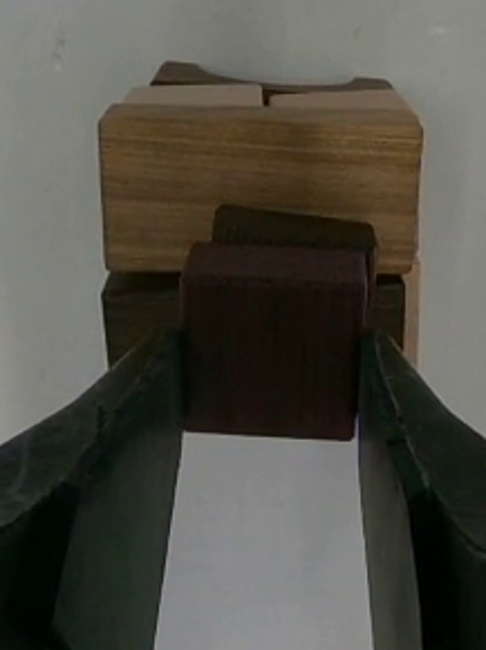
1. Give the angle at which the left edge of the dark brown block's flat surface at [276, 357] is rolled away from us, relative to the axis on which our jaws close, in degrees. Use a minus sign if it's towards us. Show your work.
Normal (right, down, forward): x=-0.11, y=0.43, z=-0.90
Line between the fingertips: x=1.00, y=0.01, z=-0.08
Result: 2
